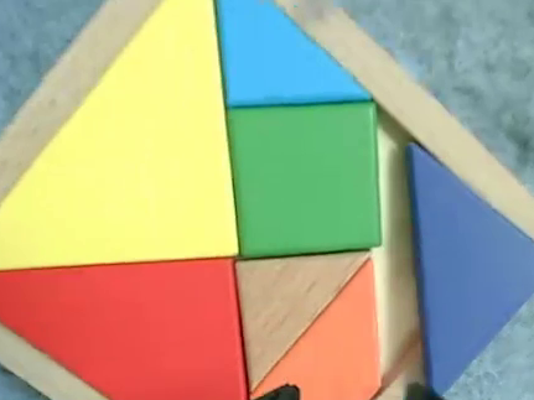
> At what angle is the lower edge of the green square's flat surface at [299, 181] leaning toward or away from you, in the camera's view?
0°
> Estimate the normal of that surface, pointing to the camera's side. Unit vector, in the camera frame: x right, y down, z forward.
(-0.03, 0.04, -1.00)
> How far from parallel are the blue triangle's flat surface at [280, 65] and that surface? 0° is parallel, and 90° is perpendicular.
2°
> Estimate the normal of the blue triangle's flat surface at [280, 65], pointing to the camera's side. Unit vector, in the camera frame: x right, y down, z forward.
(-0.01, 0.01, -1.00)
